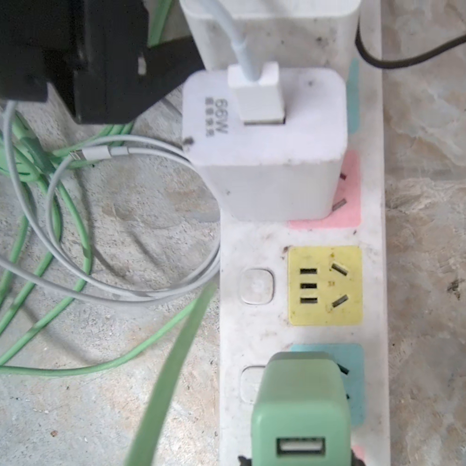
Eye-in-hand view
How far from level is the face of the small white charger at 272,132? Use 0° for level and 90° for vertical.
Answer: 3°.
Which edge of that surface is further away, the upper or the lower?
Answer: Upper.
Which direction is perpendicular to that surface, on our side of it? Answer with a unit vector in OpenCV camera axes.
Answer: x=-0.24, y=-0.28, z=-0.93
